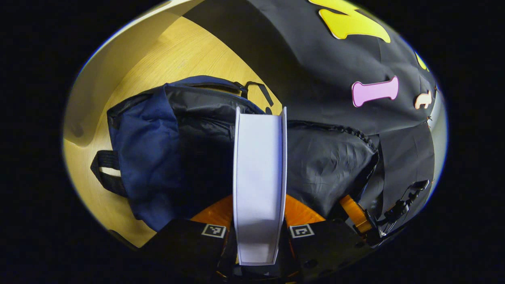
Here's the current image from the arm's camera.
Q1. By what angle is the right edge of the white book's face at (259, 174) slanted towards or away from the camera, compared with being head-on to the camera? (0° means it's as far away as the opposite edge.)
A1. 5 degrees away

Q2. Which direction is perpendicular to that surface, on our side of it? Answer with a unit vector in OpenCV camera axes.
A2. x=0.03, y=-0.12, z=-0.99

